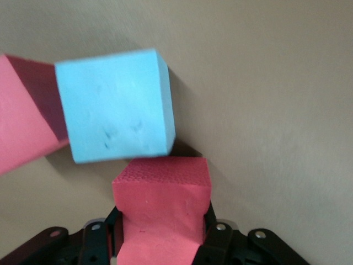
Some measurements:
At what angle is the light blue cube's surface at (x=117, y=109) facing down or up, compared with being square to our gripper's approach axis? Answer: Down by 4°
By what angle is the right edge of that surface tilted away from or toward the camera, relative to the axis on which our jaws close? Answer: Toward by 3°
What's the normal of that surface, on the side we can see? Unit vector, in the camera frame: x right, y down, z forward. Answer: (-0.06, 0.15, -0.99)
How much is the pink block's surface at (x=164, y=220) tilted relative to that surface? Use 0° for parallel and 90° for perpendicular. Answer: 3°
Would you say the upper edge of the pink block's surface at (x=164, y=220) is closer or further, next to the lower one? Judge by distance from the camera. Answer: Closer
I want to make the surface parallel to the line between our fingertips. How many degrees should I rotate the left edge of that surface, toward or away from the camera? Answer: Turn it toward the camera by 3°
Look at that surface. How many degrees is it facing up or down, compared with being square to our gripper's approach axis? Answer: Down by 8°
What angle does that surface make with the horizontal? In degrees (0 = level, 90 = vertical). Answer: 3°
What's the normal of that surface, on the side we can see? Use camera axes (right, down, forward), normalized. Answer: (-0.05, 0.21, -0.98)
